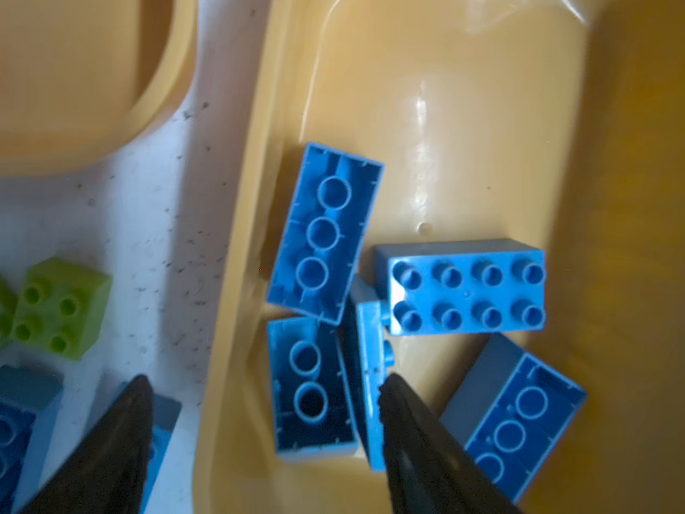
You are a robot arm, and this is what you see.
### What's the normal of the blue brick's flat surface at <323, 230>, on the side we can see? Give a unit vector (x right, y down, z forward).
(0.07, 0.23, -0.97)

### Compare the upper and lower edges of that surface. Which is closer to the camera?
The upper edge.

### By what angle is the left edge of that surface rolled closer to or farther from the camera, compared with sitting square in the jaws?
Farther from the camera by 9 deg.

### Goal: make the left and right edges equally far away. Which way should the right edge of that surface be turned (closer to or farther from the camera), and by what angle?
Turn it closer to the camera by 1 deg.

